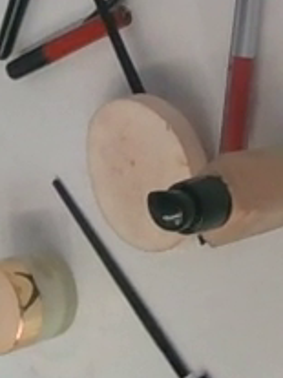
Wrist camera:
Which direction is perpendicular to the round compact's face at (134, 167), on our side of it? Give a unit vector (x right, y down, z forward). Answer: [-0.72, 0.28, -0.64]
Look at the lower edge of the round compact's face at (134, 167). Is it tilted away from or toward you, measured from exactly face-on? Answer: Away.
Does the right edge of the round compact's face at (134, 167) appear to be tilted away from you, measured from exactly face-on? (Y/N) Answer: N
